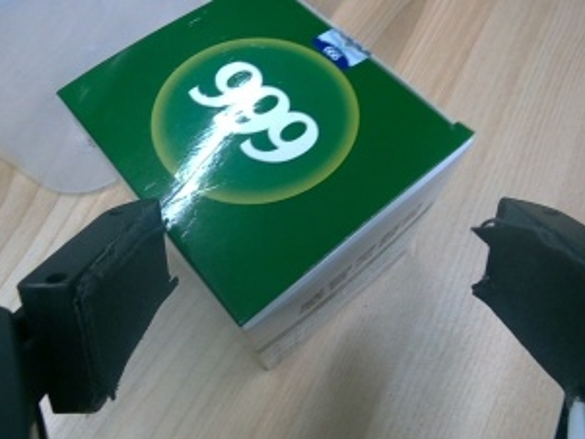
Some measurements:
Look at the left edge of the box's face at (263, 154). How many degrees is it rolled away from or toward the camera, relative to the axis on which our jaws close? 2 degrees away from the camera
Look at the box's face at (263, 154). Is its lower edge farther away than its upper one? no
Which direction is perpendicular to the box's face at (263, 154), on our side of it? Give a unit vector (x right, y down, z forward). x=-0.04, y=-0.41, z=-0.91
